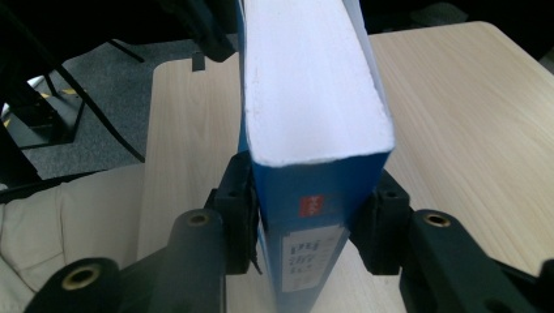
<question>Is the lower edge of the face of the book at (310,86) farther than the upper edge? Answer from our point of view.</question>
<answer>No.</answer>
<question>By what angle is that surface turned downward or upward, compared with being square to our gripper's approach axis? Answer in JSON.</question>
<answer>{"direction": "up", "degrees": 42}</answer>
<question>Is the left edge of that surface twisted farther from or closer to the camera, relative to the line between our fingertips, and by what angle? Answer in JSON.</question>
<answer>{"direction": "closer", "degrees": 1}</answer>
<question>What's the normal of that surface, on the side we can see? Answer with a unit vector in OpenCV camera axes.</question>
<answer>(0.02, -0.40, -0.92)</answer>
